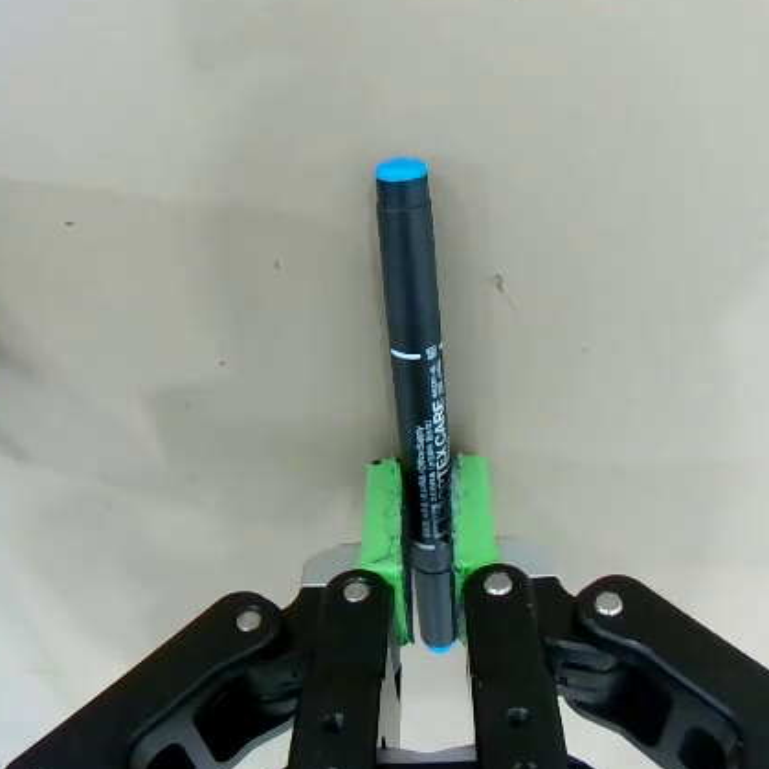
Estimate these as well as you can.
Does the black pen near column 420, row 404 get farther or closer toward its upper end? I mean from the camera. Closer
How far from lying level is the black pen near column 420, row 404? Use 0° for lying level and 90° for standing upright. 14°
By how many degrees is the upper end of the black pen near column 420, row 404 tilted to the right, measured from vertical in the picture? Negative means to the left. -4
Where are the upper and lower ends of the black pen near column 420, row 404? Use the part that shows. column 401, row 158 and column 440, row 651
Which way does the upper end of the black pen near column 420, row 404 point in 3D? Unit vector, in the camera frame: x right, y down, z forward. (-0.09, -0.94, -0.32)
